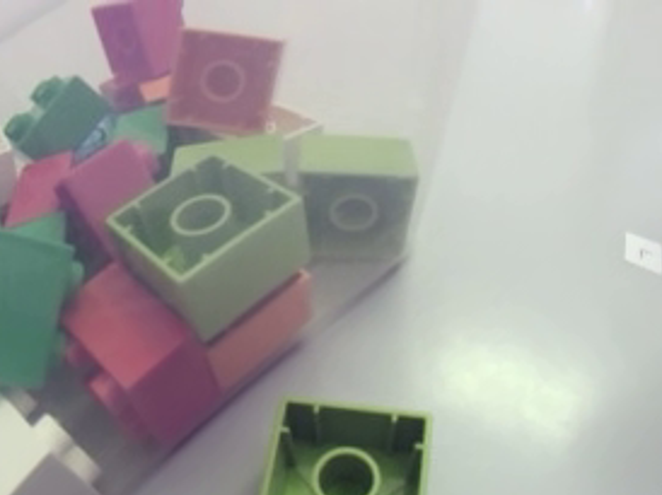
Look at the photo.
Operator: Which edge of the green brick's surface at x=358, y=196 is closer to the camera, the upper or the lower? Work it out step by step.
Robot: Normal (right, down, forward): [0.65, 0.57, -0.50]
Result: upper
